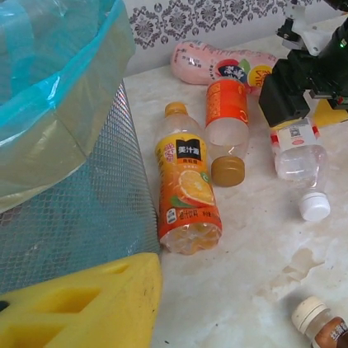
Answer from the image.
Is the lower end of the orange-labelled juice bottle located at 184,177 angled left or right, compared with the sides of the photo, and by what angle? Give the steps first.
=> Ends: lower 192,254; upper 177,102
Result: Right by 6°.
